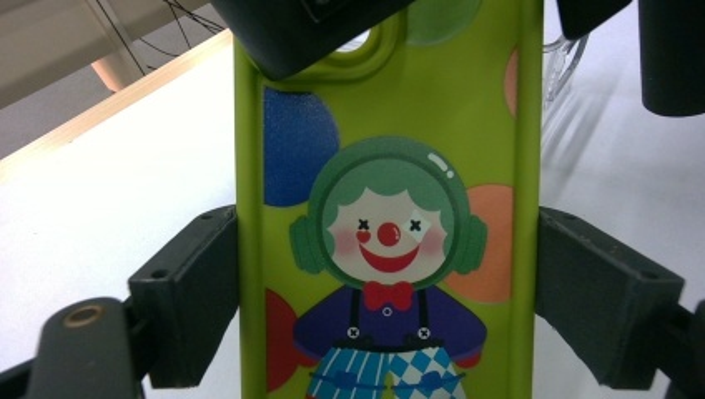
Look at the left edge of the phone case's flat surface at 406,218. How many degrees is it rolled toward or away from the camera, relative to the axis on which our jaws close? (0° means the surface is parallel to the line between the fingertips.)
1 degree away
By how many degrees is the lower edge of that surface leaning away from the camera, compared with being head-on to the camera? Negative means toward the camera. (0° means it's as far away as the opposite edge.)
7
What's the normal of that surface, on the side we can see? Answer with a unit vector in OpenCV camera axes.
x=-0.01, y=0.07, z=-1.00
